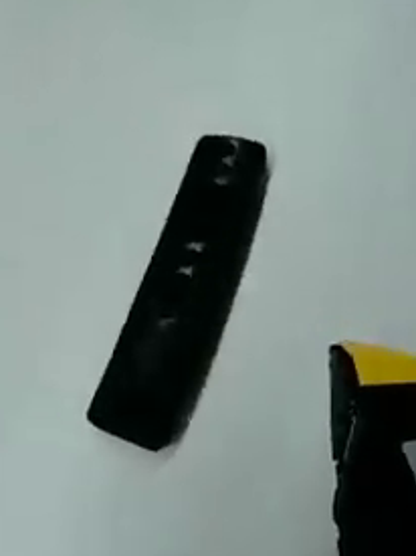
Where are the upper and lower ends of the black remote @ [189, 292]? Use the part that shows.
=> [241, 137] and [128, 442]
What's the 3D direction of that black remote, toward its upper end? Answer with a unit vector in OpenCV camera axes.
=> [0.31, -0.92, 0.23]
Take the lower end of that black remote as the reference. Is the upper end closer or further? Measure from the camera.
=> further
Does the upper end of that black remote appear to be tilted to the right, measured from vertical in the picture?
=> yes
